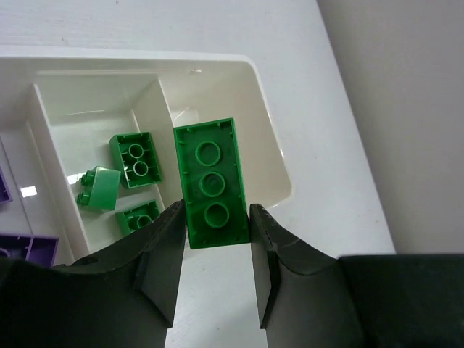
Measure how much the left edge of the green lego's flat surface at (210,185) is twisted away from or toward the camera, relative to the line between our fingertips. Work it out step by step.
Normal (right, down, forward): x=-0.07, y=-0.05, z=-1.00
Line between the fingertips: x=1.00, y=-0.01, z=-0.01
Result: away by 3 deg
